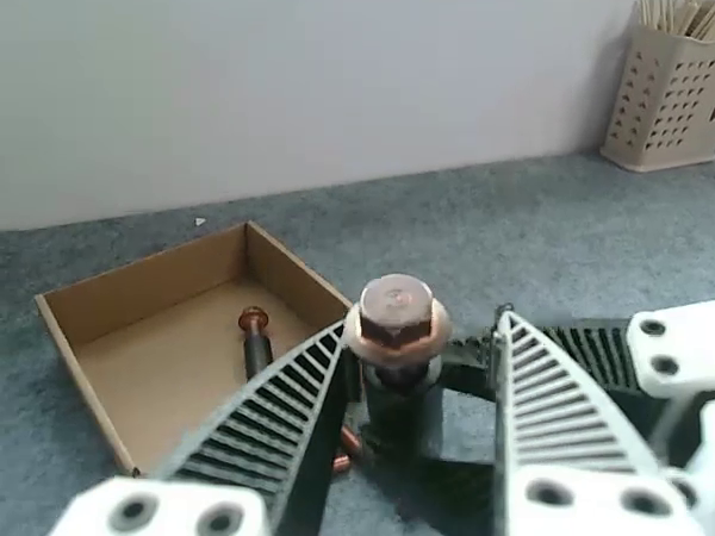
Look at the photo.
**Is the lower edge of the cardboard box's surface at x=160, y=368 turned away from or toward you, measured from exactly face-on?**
toward

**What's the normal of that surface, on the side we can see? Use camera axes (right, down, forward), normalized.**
[0.06, -0.79, -0.61]

